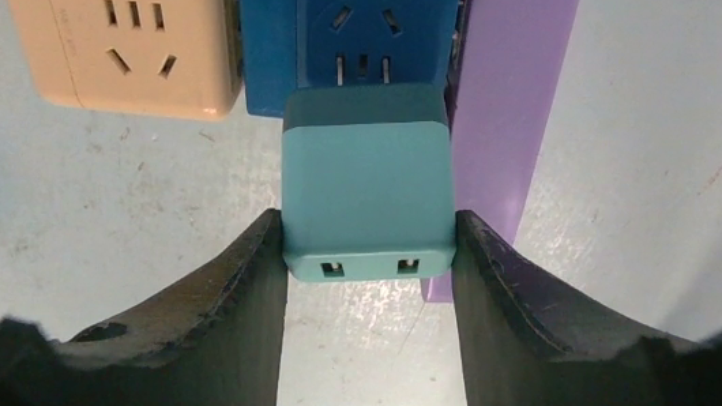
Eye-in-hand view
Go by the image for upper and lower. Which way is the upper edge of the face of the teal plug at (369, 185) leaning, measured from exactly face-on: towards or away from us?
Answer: Away from us
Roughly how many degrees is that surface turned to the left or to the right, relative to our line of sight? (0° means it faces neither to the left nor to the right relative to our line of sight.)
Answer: 1° to the left
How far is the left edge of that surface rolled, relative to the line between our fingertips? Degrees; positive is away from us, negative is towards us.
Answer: 0
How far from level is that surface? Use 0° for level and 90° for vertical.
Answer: 63°
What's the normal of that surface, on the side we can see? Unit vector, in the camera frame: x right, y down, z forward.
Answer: x=-0.04, y=-0.33, z=-0.94
